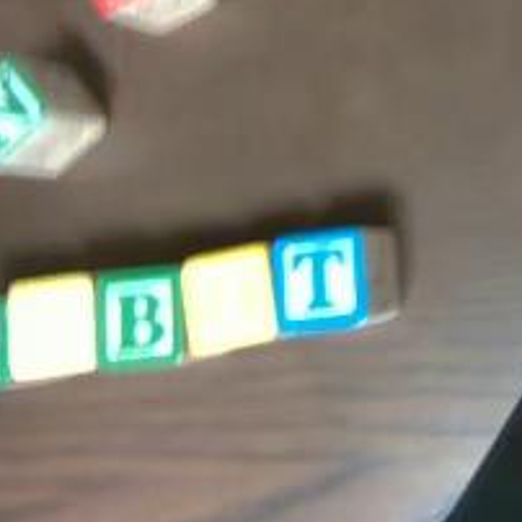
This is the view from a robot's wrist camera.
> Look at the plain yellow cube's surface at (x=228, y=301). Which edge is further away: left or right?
Left.
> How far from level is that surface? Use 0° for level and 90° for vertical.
0°.
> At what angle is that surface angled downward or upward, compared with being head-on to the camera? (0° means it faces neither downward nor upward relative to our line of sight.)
Down by 3°.
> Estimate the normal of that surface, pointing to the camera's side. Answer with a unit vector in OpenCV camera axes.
x=-0.48, y=0.01, z=-0.88
